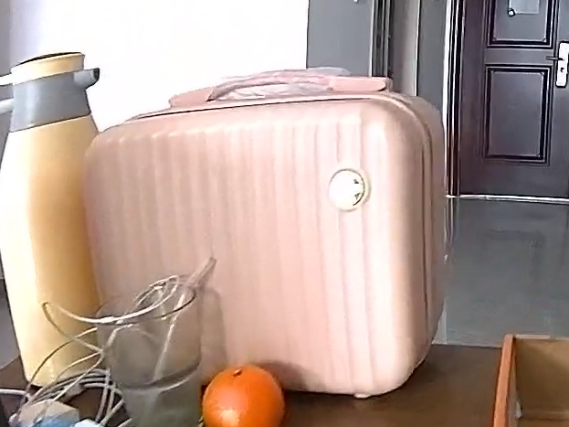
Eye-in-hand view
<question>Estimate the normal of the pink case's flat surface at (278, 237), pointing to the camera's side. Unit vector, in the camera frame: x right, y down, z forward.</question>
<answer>x=-0.39, y=0.24, z=-0.89</answer>
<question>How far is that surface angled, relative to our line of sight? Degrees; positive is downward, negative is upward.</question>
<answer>17</answer>
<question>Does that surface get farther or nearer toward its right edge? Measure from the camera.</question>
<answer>Nearer.</answer>
